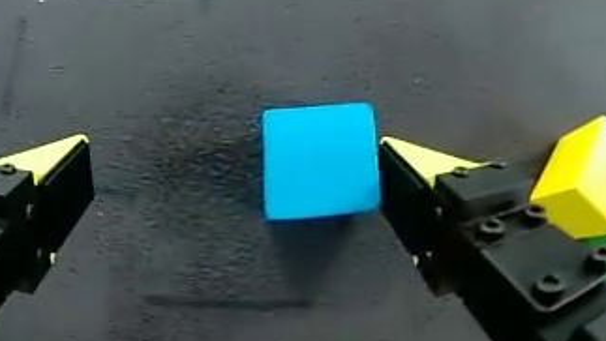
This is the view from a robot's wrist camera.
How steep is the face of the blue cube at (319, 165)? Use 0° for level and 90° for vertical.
1°
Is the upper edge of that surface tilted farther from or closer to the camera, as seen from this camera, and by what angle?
7° farther
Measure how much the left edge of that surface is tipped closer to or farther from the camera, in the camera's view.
6° closer
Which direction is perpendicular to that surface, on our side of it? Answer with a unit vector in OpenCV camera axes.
(0.06, -0.12, -0.99)
